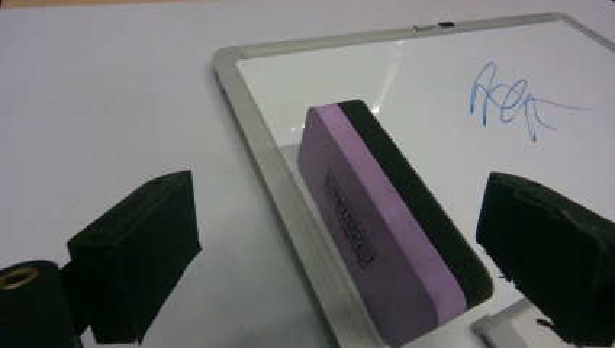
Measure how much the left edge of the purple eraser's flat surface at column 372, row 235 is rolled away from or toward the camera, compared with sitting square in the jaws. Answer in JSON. {"direction": "away", "degrees": 64}
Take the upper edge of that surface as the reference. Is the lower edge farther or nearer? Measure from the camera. Farther
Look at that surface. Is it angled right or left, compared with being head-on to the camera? Left
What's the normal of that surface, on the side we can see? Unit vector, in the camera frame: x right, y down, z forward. (-0.90, 0.19, -0.39)
